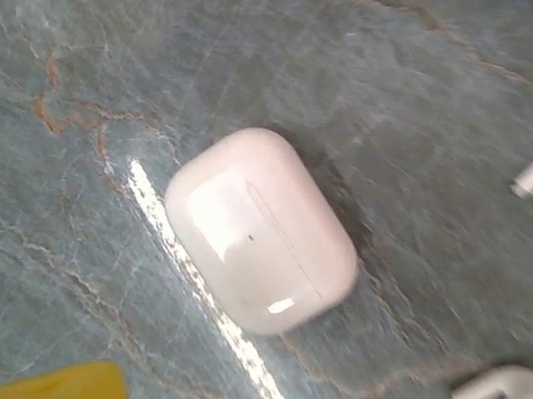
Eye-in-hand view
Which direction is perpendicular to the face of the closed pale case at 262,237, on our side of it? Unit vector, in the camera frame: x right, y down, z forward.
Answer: [-0.17, 0.05, -0.98]
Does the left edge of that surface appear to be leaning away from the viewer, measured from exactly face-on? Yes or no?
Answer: yes
